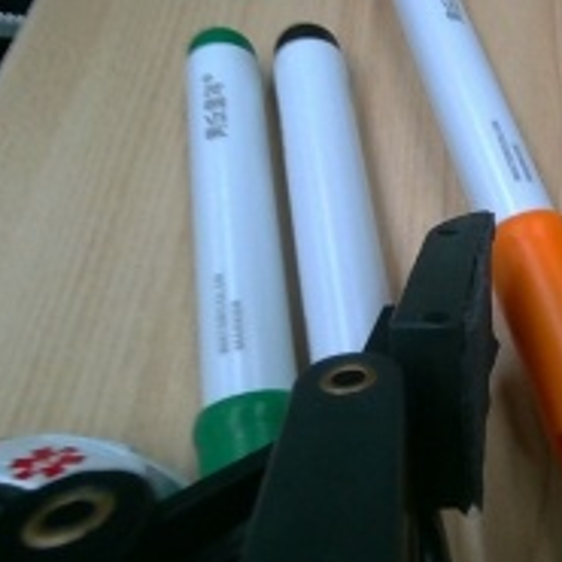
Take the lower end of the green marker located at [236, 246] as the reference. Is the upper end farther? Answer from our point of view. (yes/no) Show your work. Ends: upper [216, 28]; lower [258, 465]
Axis, lower to upper (right, down, forward): x=-0.12, y=-0.85, z=0.52
Result: Yes.
